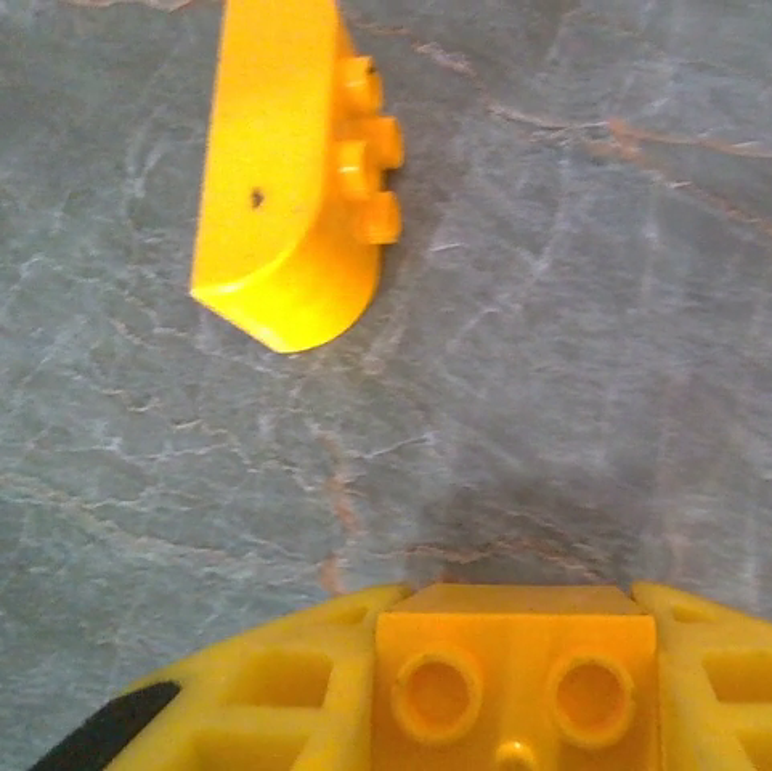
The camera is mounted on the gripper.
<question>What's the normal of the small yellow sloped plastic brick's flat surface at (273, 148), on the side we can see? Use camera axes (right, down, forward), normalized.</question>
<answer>[-0.25, -0.21, -0.94]</answer>
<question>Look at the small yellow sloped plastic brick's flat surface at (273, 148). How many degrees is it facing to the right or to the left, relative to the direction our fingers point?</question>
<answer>left by 3°</answer>
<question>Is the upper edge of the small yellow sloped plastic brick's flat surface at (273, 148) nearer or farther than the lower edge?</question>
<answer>farther</answer>
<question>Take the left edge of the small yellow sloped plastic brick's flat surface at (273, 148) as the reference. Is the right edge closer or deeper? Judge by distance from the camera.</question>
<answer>closer</answer>
